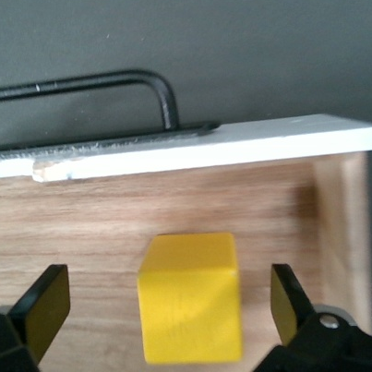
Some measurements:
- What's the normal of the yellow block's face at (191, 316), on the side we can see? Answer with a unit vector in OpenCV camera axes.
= [-0.06, 0.22, -0.97]
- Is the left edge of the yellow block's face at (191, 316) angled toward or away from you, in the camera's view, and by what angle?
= 3 degrees away.
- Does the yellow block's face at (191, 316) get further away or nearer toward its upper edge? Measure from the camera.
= Nearer.
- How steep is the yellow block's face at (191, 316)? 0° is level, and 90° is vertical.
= 6 degrees.
